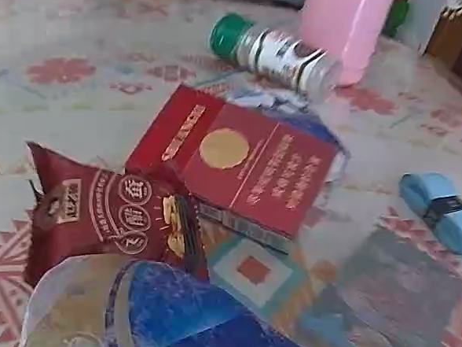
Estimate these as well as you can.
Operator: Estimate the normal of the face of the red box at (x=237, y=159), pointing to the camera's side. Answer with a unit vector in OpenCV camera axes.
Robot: (0.01, -0.50, -0.87)
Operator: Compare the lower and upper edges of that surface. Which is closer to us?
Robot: The lower edge.
